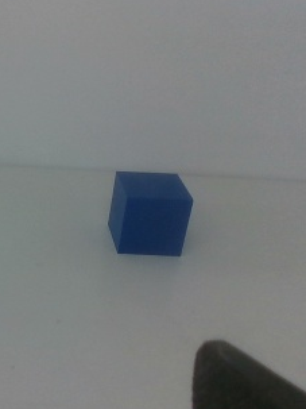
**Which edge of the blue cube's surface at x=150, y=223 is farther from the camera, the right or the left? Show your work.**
Normal (right, down, forward): [0.15, 0.51, -0.85]
Result: The right edge

